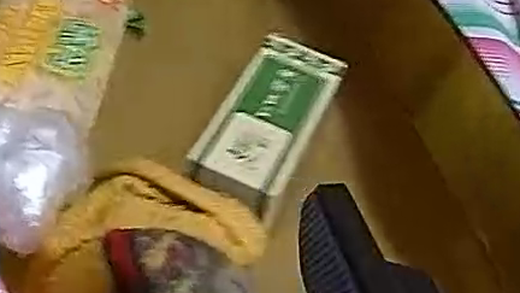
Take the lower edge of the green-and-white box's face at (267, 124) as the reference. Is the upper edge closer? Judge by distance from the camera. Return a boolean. false
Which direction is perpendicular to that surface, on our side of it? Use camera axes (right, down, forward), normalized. x=0.21, y=-0.62, z=-0.75
